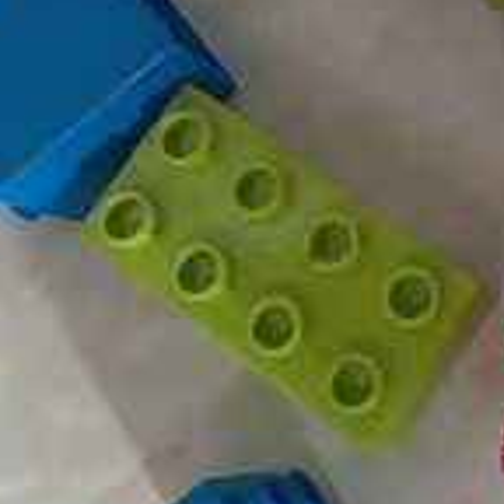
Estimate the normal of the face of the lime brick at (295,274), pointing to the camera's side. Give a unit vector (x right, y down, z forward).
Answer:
x=-0.32, y=-0.14, z=-0.94
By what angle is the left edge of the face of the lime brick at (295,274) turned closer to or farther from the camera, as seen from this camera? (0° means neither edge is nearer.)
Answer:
farther from the camera by 17 degrees
